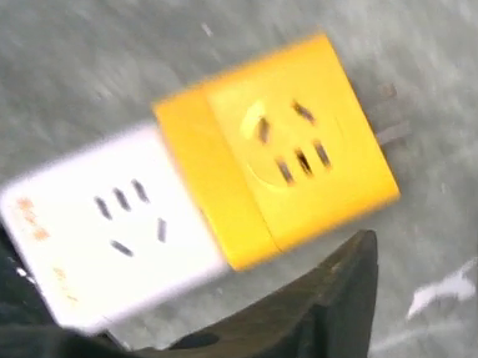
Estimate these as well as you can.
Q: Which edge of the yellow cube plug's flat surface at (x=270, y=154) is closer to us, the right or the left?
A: the right edge
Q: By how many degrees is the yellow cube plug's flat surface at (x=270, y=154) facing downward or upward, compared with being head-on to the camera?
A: 6° upward
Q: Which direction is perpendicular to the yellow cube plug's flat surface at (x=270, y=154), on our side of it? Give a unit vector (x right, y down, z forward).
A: (-0.28, -0.05, -0.96)
